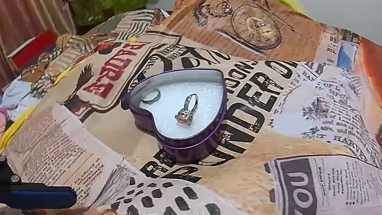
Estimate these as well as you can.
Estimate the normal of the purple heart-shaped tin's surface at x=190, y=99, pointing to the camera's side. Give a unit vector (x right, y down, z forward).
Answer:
(-0.13, -0.74, -0.66)
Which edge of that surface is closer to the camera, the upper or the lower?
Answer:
The lower edge
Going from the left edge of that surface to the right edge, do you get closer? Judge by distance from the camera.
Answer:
Yes
